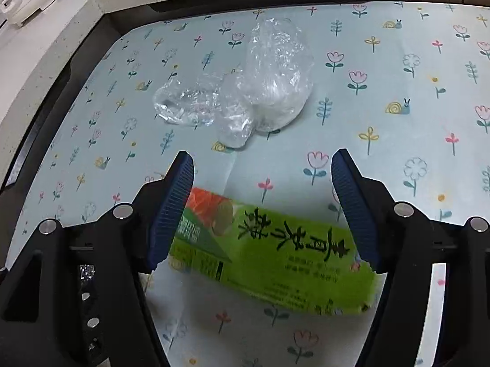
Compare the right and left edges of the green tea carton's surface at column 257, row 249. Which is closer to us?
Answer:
the right edge
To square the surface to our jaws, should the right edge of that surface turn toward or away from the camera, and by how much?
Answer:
turn it 19 degrees away from the camera
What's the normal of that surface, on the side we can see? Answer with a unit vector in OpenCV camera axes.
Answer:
x=-0.37, y=-0.18, z=-0.91
